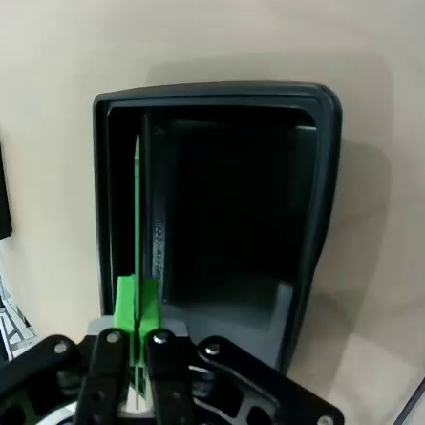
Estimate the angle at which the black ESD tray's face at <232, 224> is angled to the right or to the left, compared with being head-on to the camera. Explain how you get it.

Normal (right, down, forward): (-0.67, 0.20, -0.72)
Result: 40° to the left

